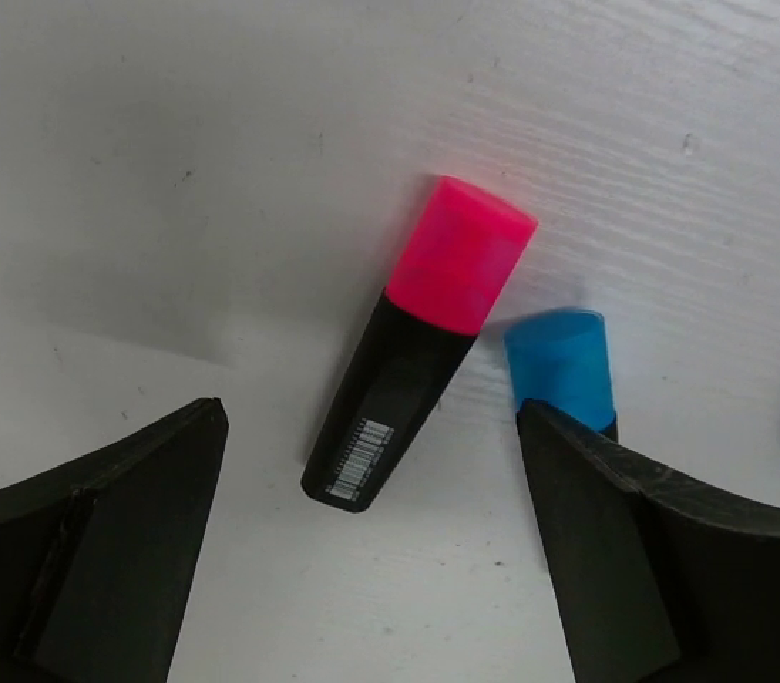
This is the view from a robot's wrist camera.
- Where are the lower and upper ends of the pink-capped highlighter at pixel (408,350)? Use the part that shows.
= (326,505) and (490,194)
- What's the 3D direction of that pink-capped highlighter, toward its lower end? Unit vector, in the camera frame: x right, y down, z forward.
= (-0.40, 0.79, 0.46)
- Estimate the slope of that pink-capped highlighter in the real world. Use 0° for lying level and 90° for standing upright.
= 2 deg
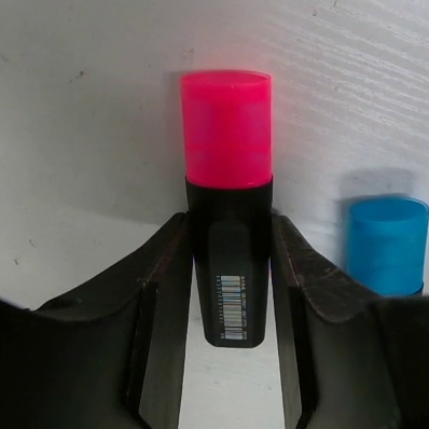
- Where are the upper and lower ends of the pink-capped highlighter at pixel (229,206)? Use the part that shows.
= (221,70) and (238,347)
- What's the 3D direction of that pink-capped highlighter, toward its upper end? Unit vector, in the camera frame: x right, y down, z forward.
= (-0.07, -0.86, -0.51)
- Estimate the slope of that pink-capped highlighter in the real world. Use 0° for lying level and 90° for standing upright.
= 0 deg
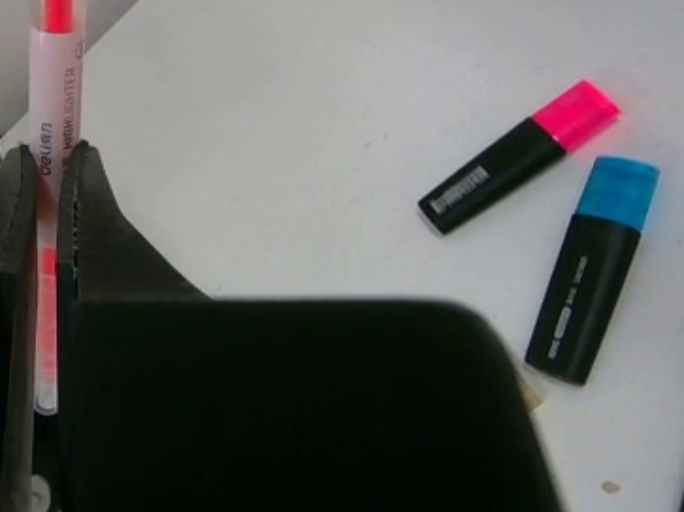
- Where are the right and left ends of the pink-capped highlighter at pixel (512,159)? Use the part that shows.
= (605,95) and (427,219)
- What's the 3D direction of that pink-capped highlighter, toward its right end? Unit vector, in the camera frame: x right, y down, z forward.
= (0.79, -0.59, -0.16)
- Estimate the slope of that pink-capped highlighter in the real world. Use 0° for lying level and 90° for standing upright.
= 1 deg
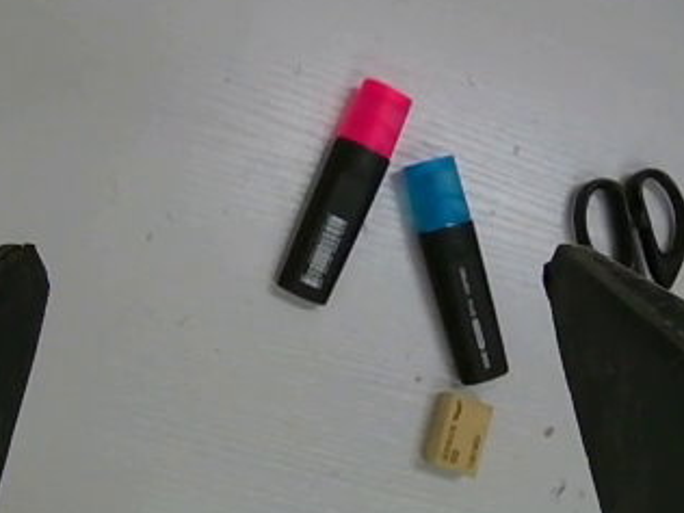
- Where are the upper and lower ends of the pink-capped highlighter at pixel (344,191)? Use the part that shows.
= (391,86) and (297,296)
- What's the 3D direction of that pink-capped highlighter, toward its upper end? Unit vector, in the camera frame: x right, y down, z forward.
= (0.40, -0.90, 0.14)
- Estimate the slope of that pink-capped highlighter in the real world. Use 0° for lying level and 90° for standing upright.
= 3 deg
